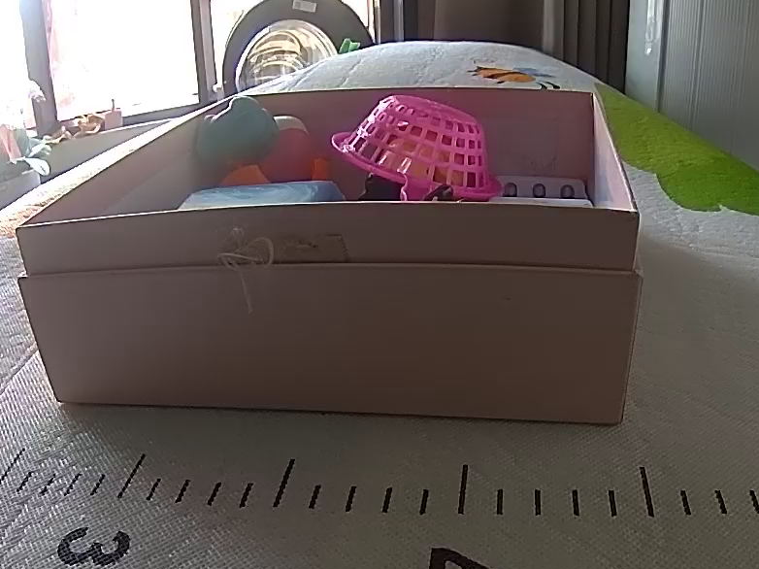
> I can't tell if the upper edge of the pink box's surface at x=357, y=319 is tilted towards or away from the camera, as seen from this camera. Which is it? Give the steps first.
Normal (right, down, forward): [-0.21, 0.45, -0.87]
Result: Towards the camera
